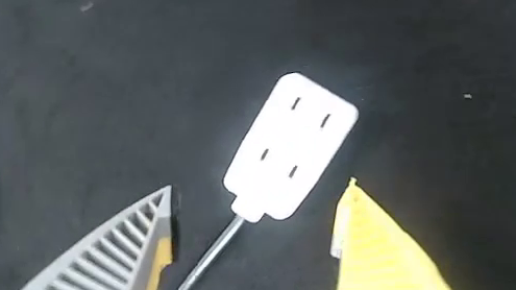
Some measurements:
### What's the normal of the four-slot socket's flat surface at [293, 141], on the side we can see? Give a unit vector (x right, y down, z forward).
(-0.07, 0.04, -1.00)

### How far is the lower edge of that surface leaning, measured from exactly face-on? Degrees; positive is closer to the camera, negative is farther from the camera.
-2

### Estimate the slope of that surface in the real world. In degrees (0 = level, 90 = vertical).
4 deg

